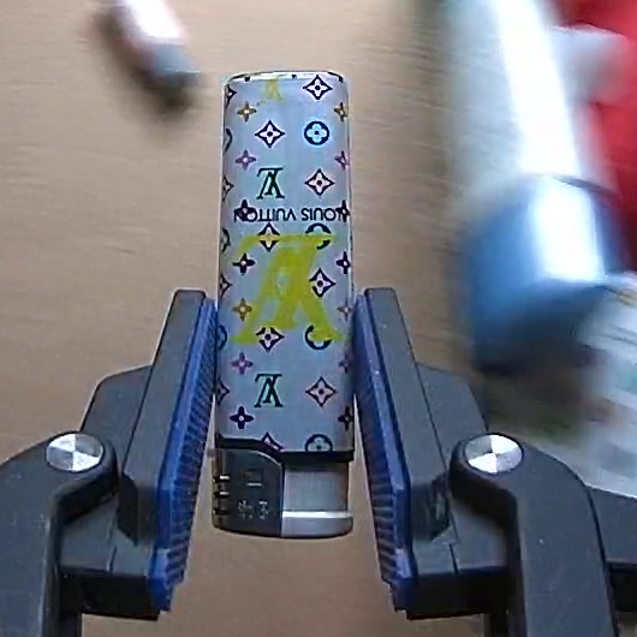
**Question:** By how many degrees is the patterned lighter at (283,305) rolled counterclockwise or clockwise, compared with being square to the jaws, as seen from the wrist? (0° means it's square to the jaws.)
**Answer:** 1 degree clockwise

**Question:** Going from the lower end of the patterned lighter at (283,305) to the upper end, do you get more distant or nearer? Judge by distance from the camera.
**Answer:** more distant

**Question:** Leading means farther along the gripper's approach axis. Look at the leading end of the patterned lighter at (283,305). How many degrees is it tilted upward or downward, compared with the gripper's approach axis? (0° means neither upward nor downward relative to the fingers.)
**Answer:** 53 degrees upward

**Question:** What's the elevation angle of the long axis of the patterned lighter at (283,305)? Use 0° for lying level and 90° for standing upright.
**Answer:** 11 degrees

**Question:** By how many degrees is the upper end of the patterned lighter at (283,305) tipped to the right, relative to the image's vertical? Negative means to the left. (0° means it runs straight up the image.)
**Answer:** 1

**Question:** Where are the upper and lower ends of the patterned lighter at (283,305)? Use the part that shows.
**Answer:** (286,70) and (280,538)

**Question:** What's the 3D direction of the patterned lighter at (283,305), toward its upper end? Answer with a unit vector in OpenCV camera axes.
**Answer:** (0.00, -0.99, 0.11)

